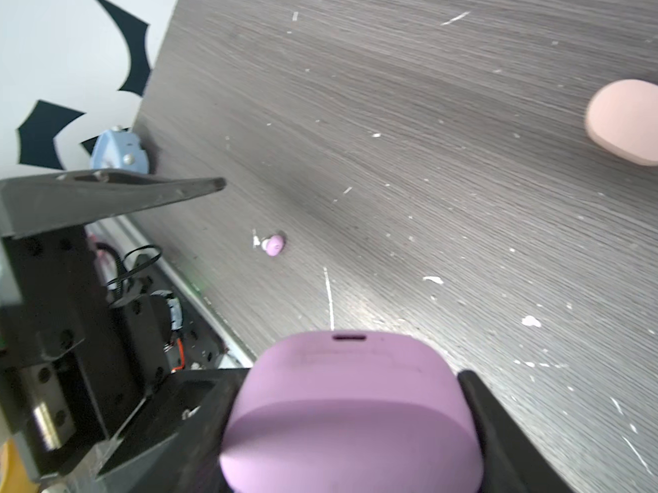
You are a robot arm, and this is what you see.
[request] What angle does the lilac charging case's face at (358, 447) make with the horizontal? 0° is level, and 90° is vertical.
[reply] 34°
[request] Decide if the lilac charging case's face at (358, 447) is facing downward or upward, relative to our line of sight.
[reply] downward
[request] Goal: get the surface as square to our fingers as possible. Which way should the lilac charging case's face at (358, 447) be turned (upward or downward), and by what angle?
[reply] turn it 15° downward
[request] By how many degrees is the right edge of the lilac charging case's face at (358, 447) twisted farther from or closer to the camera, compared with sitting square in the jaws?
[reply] 1° closer to the camera
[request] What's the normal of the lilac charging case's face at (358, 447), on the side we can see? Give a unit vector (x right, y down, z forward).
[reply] [-0.06, 0.35, -0.94]
